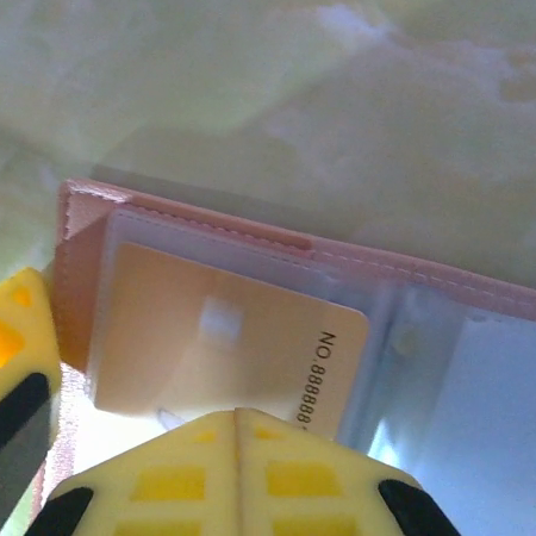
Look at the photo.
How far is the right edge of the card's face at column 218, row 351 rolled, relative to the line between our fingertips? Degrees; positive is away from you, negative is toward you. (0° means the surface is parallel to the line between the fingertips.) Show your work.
Normal (right, down, forward): [-0.20, 0.23, -0.95]
Line between the fingertips: [1.00, -0.03, 0.08]
Result: -16

